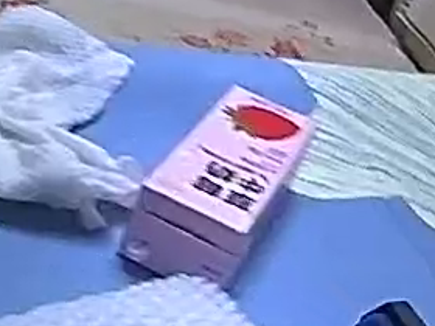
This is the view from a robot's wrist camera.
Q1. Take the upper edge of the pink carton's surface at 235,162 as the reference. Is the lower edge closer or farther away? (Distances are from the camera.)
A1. Closer.

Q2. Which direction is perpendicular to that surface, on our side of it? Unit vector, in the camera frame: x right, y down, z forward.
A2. x=0.30, y=-0.81, z=-0.50

